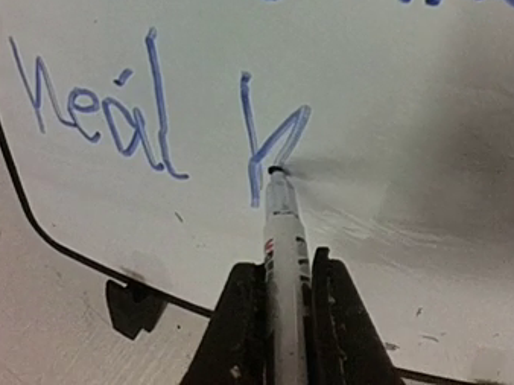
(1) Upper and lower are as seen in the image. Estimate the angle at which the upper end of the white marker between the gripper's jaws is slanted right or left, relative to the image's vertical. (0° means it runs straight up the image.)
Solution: left by 4°
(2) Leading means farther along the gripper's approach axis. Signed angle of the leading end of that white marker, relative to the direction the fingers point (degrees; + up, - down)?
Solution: -24
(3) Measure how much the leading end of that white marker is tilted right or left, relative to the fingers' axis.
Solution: left by 2°
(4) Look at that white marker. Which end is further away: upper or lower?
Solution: the upper end
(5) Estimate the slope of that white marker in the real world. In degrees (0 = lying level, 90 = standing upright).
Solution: 47°
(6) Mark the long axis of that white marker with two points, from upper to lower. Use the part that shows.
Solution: (278, 166) and (293, 384)
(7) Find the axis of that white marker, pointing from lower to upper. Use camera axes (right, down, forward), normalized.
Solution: x=0.02, y=-0.35, z=0.94
